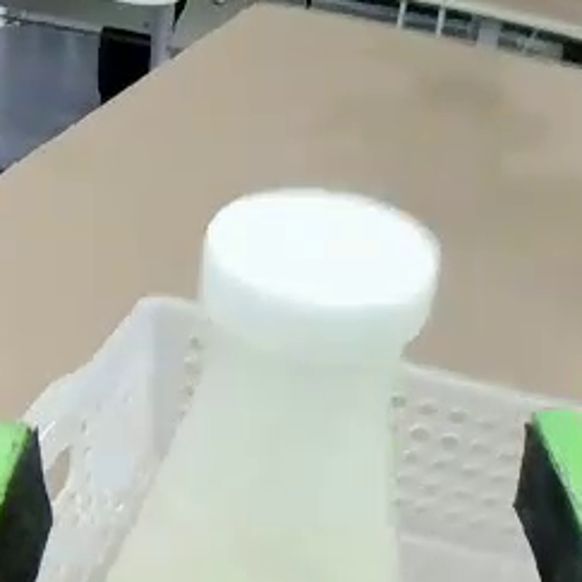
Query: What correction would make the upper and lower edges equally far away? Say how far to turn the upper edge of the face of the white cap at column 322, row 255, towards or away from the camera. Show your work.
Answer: Normal (right, down, forward): x=0.12, y=-0.83, z=-0.54
Result: Turn it towards the camera by 60 degrees.
